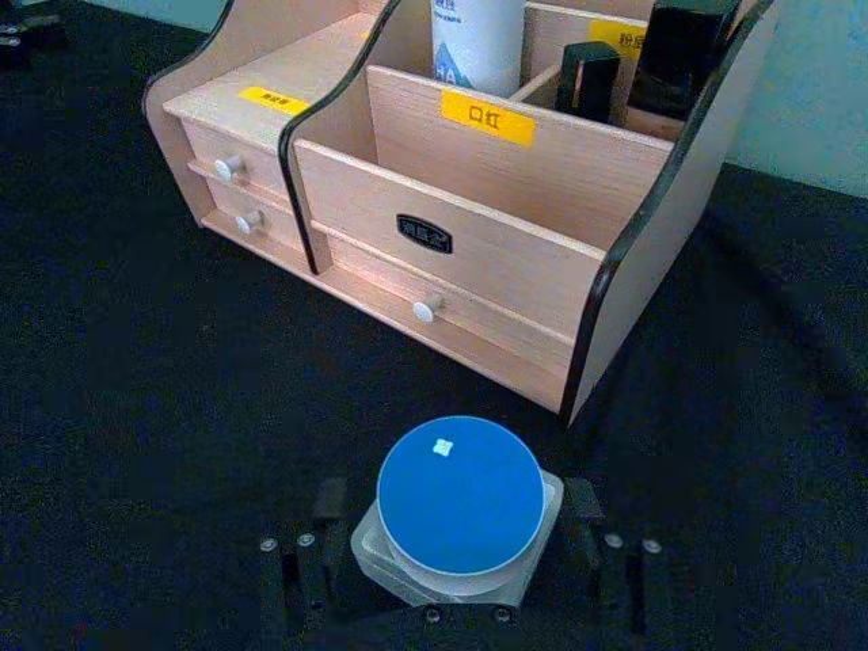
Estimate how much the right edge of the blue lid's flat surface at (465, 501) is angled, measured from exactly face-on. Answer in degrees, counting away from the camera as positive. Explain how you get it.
Normal (right, down, forward): [-0.09, -0.63, -0.77]
Result: -2
